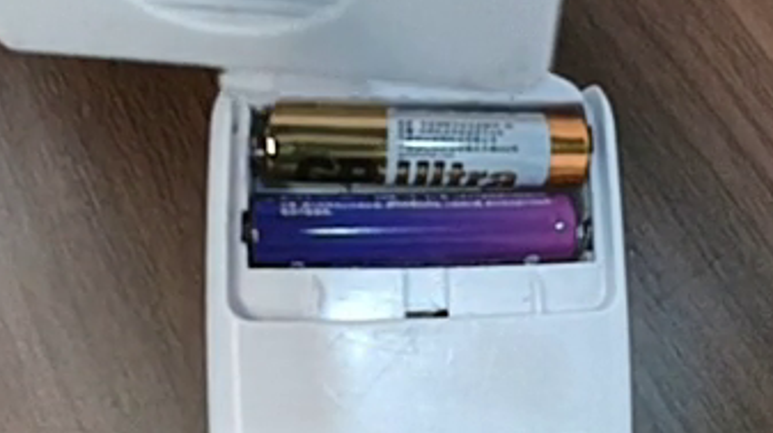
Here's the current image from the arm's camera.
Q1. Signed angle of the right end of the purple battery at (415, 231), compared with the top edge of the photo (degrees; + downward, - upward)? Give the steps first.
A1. Ends: right (581, 224); left (248, 234)
Result: -2

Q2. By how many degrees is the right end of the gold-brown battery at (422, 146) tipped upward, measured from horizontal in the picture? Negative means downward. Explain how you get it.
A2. Ends: right (590, 150); left (253, 141)
Result: -2

